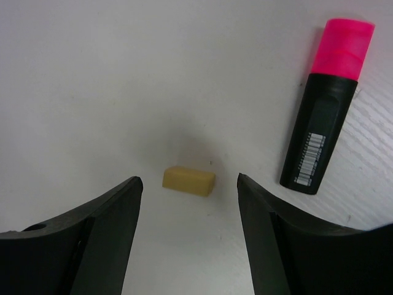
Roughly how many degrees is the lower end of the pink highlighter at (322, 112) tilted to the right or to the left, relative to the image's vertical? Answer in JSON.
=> {"direction": "left", "degrees": 17}
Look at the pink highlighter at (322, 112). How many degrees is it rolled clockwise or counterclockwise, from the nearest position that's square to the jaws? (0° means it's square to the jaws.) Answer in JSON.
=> {"direction": "CW", "degrees": 17}
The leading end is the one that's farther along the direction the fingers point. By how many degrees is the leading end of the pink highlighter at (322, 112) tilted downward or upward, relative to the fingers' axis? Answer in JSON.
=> {"direction": "up", "degrees": 50}
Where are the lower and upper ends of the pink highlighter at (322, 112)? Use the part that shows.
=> (297, 191) and (351, 19)
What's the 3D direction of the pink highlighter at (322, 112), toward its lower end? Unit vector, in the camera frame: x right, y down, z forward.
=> (-0.22, 0.96, 0.17)
